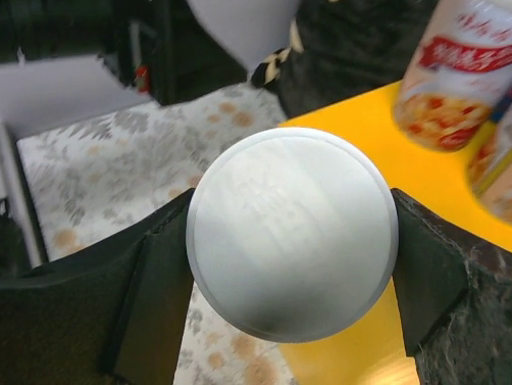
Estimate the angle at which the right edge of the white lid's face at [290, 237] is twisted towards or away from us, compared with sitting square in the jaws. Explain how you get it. Normal (right, down, forward): (-0.10, -0.04, -0.99)
Line between the fingertips: (0.99, 0.00, -0.11)
Result: 0°.
